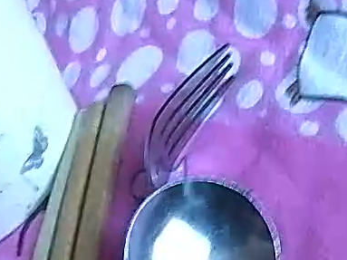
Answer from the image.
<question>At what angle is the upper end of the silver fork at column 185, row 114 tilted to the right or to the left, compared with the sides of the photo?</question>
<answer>right by 33°</answer>
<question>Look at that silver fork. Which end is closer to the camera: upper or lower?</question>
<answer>lower</answer>
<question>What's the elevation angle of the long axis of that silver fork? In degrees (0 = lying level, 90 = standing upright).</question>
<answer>1°</answer>
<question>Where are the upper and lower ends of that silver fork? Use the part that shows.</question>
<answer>column 230, row 46 and column 141, row 184</answer>
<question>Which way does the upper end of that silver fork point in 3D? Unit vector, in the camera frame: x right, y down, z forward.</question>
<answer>(0.45, -0.73, 0.52)</answer>
